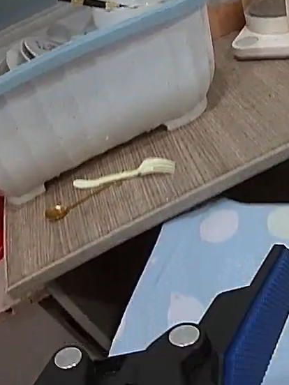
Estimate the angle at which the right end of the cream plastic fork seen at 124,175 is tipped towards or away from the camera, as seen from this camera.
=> towards by 25 degrees
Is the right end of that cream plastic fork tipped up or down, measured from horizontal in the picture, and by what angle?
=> up by 16 degrees
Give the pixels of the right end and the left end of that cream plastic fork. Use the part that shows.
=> 175,161 and 73,189
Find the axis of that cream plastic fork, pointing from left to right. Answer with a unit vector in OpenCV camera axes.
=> (0.89, -0.23, -0.39)
